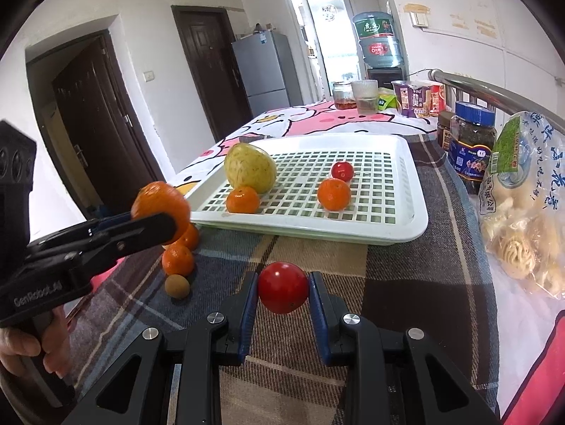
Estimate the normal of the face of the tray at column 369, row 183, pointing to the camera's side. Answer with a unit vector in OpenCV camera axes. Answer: x=-0.23, y=-0.78, z=-0.59
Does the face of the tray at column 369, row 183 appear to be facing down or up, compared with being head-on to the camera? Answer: up
